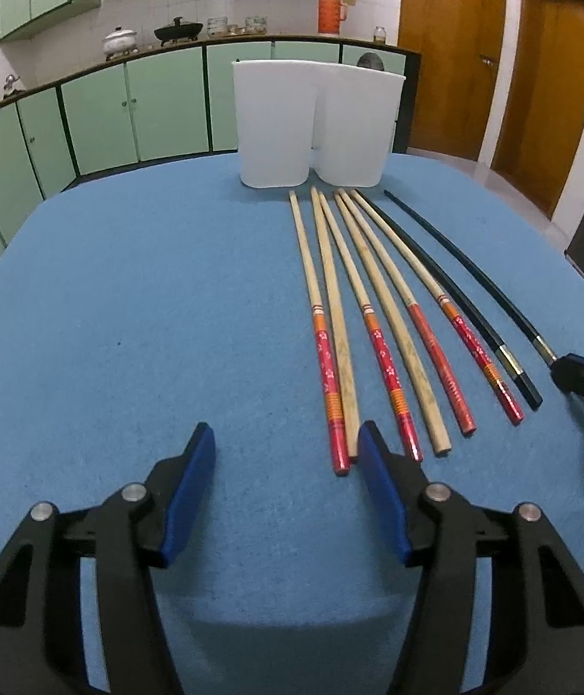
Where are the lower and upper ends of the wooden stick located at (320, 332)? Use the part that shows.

(344, 474) and (292, 190)

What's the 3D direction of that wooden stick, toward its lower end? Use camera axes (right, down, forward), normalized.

[0.08, 0.77, -0.63]

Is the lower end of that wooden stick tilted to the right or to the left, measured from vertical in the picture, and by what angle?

right by 10°

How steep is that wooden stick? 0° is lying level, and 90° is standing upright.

0°

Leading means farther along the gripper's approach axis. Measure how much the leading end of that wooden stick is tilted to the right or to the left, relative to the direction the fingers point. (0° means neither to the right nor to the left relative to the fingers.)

left by 5°

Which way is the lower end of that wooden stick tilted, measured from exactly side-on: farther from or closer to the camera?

closer

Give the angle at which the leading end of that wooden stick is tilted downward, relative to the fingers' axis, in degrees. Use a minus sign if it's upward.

-36

